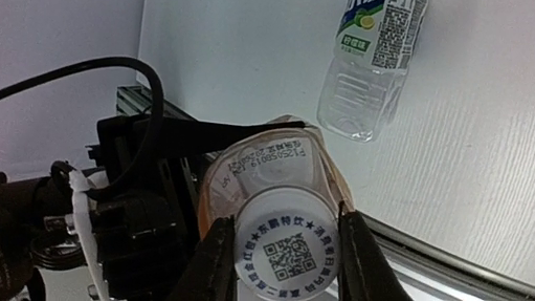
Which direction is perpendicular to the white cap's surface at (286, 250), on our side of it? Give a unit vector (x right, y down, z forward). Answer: x=-0.01, y=0.17, z=-0.99
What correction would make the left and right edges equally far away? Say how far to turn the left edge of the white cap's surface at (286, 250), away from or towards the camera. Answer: Turn it away from the camera by 3 degrees.
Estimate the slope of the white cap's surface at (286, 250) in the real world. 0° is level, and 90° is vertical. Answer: 44 degrees.
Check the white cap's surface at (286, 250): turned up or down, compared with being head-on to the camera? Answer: Down.
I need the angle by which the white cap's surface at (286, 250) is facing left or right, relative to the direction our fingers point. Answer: Right by 3 degrees.
